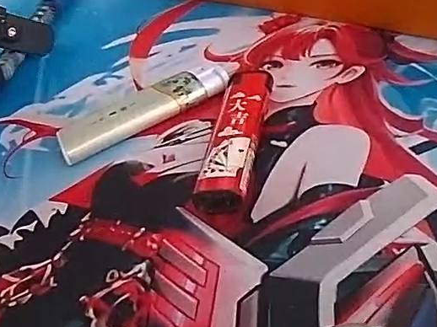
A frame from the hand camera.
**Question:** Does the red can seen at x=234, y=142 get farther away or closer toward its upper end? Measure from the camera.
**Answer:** Farther away

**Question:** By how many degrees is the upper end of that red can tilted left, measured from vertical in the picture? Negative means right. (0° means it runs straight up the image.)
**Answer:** -15

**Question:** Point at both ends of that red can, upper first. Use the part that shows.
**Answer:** x=255, y=68 and x=215, y=216

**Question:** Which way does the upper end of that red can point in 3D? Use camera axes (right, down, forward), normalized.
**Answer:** (0.18, -0.64, 0.75)

